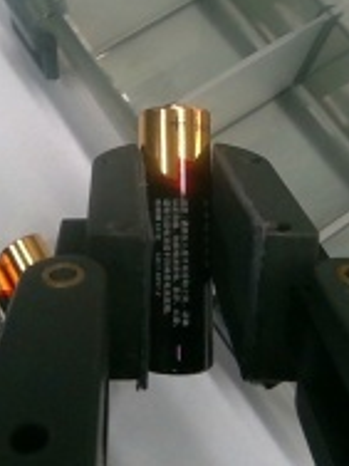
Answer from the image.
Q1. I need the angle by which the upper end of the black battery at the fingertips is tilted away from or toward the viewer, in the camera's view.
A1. 1° away from the viewer.

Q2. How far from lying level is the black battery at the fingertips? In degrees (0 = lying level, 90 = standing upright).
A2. 10°.

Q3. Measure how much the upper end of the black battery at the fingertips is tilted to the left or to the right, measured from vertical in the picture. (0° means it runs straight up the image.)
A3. 1° to the left.

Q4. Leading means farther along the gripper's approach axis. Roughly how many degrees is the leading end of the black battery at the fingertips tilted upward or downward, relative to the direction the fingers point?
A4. 64° upward.

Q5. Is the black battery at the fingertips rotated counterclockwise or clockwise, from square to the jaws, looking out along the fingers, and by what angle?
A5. 0°.

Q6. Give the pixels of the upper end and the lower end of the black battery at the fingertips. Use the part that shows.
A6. x=177, y=105 and x=182, y=372

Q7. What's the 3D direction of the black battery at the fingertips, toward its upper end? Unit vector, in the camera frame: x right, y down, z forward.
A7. x=-0.01, y=-1.00, z=0.02

